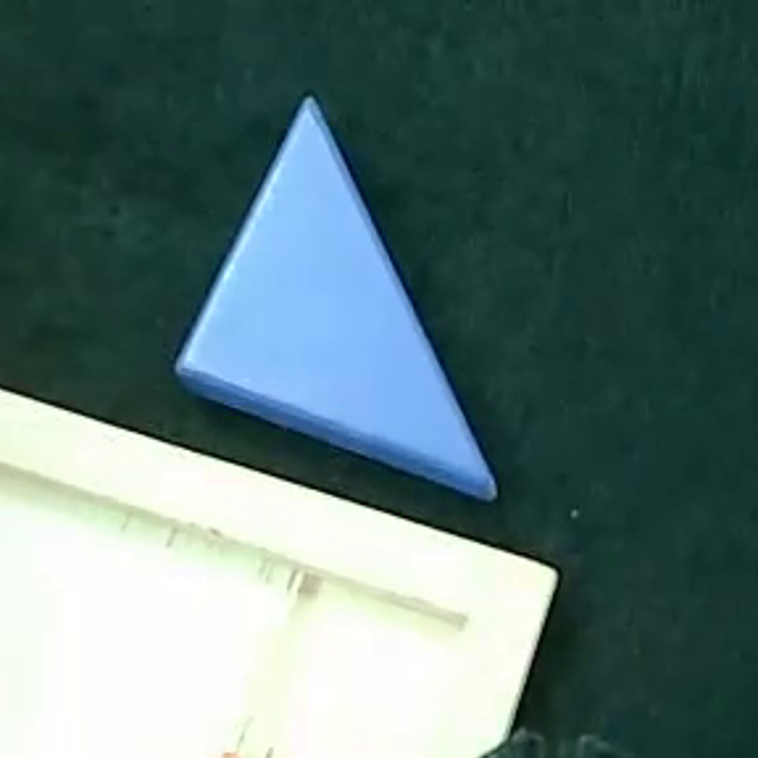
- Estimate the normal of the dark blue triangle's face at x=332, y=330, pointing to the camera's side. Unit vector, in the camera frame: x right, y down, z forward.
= (-0.09, -0.39, -0.92)
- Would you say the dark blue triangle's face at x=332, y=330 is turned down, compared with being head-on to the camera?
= no
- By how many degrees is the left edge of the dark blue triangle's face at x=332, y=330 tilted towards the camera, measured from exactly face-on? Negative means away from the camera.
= -8
